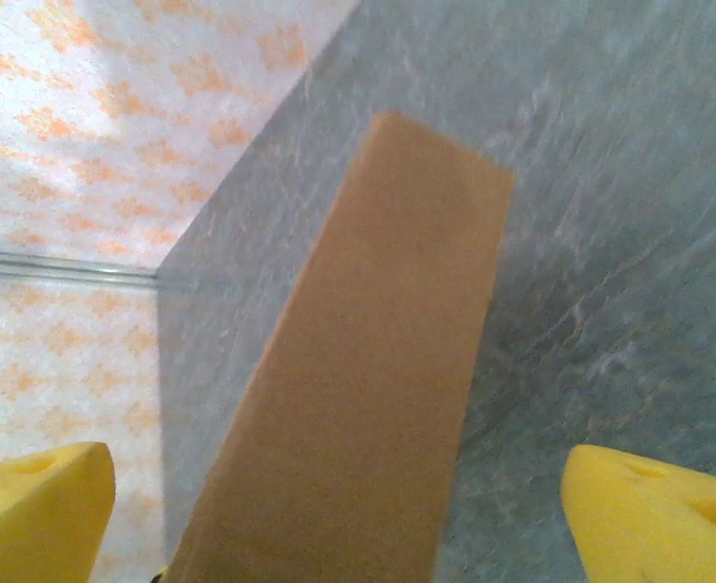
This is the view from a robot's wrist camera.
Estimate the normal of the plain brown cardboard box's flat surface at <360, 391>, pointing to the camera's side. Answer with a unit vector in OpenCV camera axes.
(0.33, -0.38, -0.86)
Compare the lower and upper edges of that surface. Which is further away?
Upper.
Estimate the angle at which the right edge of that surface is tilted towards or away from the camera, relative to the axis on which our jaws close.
17 degrees away.
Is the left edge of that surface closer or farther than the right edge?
Closer.
